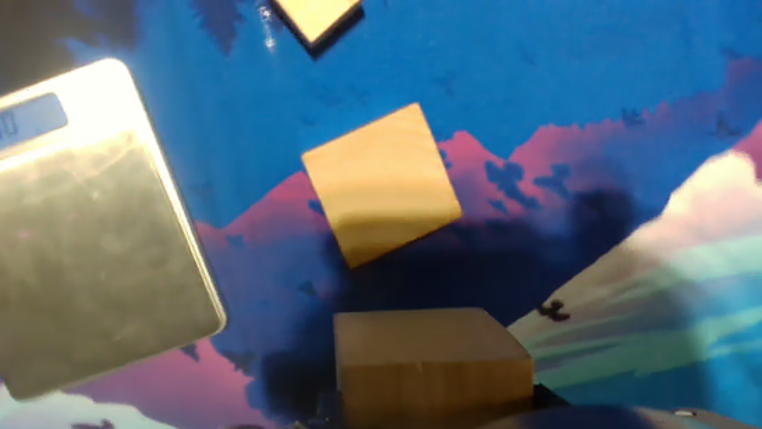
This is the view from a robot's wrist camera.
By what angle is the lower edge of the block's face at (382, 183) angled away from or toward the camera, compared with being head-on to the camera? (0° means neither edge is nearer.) 5° away from the camera.
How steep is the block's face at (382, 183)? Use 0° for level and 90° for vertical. 2°.
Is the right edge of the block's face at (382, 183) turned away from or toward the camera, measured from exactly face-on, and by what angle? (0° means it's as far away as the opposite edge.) 6° away from the camera.
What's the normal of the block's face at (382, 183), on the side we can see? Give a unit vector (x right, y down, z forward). (0.09, 0.14, -0.99)
